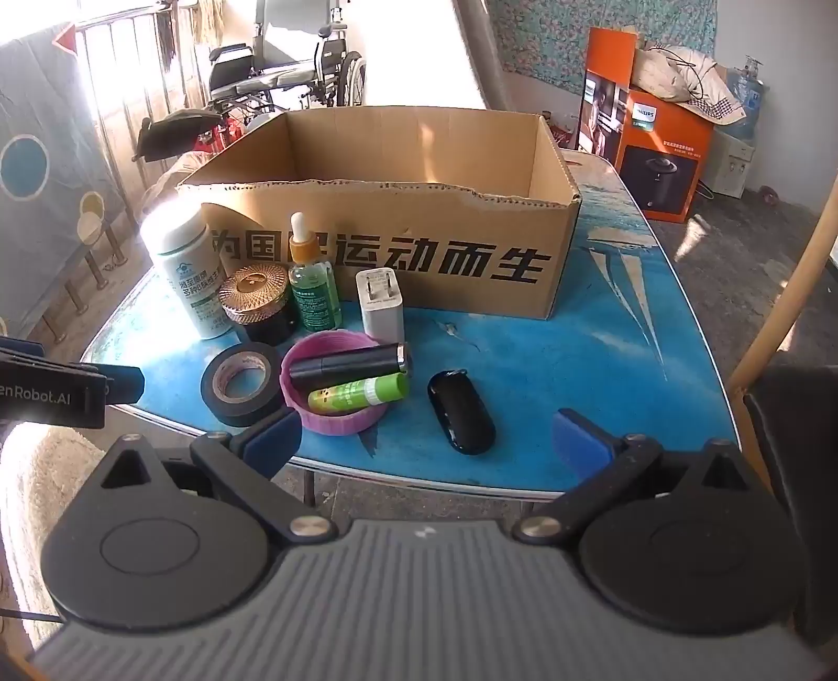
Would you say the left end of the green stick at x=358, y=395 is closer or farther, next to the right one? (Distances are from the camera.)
farther
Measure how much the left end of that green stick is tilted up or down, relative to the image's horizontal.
13 deg down
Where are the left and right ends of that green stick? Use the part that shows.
x=308, y=407 and x=409, y=384
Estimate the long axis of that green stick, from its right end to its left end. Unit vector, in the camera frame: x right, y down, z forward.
x=-0.88, y=0.26, z=0.39
